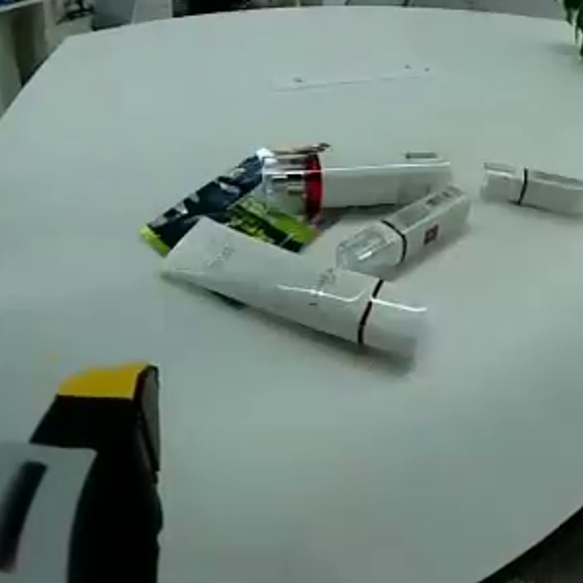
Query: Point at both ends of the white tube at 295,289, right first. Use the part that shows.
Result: 421,333 and 173,235
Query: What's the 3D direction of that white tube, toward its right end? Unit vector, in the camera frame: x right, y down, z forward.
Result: [0.84, 0.33, -0.43]
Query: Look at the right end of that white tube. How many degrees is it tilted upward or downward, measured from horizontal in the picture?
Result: 21 degrees downward
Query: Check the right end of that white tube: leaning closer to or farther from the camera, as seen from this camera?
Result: closer to the camera
